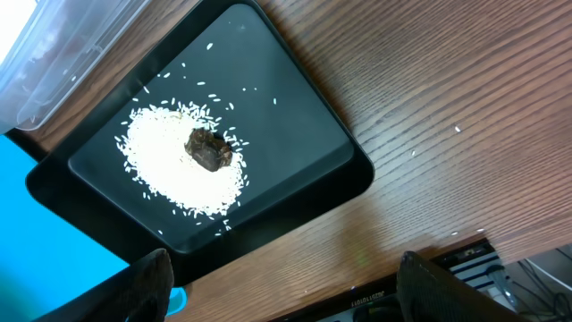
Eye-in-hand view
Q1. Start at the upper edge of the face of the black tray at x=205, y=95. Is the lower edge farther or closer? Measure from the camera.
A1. Farther.

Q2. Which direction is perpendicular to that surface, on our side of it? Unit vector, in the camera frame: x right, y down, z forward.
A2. (-0.04, 0.52, -0.85)

